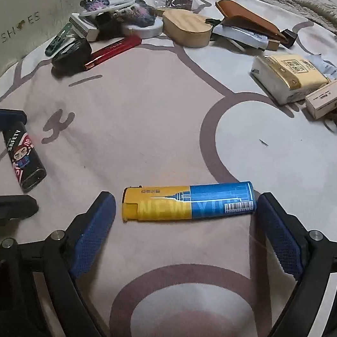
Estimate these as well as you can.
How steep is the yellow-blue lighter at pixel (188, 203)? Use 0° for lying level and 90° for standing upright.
2°
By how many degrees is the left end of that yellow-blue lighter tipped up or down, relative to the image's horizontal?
down by 2°
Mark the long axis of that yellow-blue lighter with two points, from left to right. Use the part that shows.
(121, 203) and (256, 198)
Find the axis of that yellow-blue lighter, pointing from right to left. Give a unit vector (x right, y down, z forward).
[-1.00, 0.01, 0.03]
